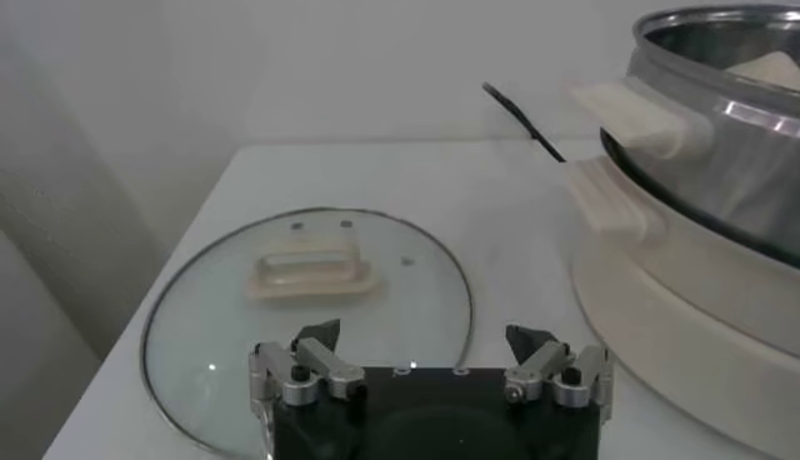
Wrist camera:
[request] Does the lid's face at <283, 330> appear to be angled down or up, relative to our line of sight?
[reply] up
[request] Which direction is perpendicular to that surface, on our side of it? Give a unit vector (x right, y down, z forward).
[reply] x=0.02, y=-0.78, z=-0.63
